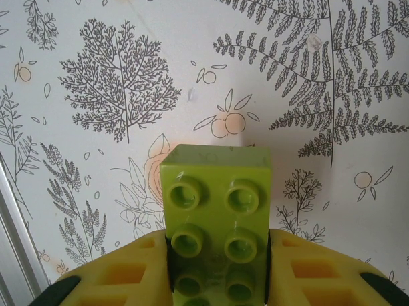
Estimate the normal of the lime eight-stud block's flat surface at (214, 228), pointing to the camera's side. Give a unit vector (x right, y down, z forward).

x=-0.12, y=0.28, z=-0.95

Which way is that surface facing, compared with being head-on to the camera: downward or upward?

Downward

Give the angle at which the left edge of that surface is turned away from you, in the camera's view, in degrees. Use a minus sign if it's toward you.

5

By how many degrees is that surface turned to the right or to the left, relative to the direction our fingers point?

To the left by 5 degrees

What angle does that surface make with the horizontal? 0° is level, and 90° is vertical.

7 degrees

